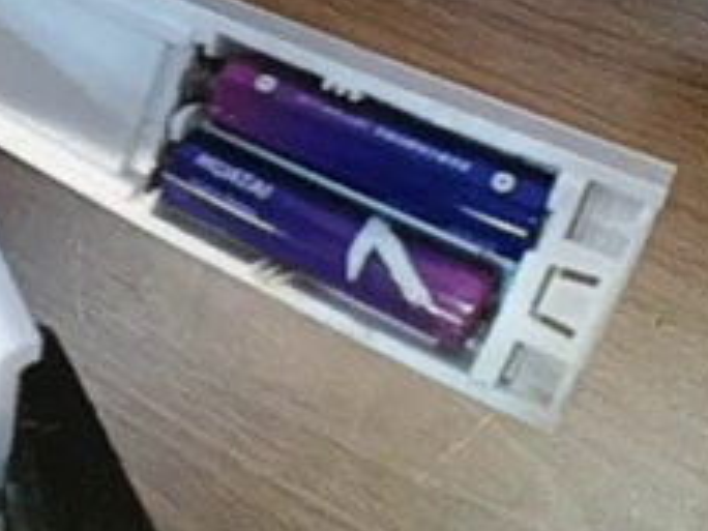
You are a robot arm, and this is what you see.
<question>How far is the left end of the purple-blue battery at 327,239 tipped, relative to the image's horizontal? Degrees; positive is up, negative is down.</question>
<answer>26</answer>
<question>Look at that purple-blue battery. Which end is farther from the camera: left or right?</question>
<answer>the left end</answer>
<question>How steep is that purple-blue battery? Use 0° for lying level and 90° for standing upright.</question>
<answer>6 degrees</answer>
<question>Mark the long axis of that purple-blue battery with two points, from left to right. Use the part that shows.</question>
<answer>166,157 and 490,318</answer>
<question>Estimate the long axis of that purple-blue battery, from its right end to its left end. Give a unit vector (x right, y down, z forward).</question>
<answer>x=-0.86, y=-0.45, z=0.22</answer>
